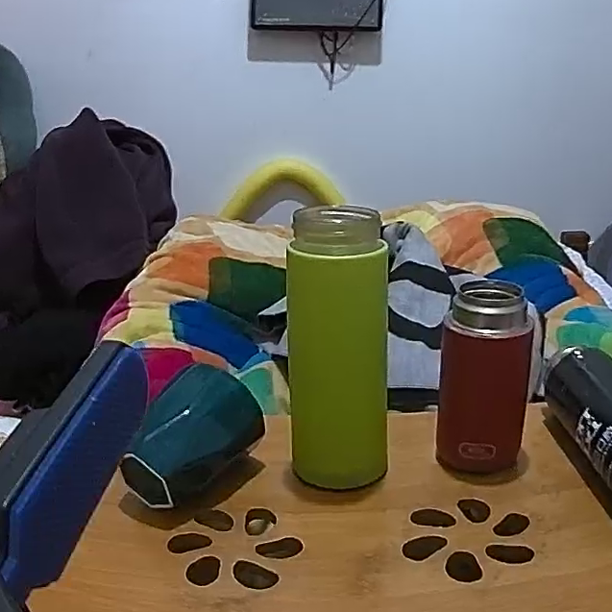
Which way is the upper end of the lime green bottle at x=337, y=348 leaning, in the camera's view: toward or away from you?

Toward me.

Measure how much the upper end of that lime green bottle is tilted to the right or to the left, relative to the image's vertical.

0°.

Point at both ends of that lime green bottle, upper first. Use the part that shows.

x=338, y=206 and x=338, y=489

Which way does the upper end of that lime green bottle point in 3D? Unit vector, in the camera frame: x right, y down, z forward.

(0.00, -0.94, -0.33)

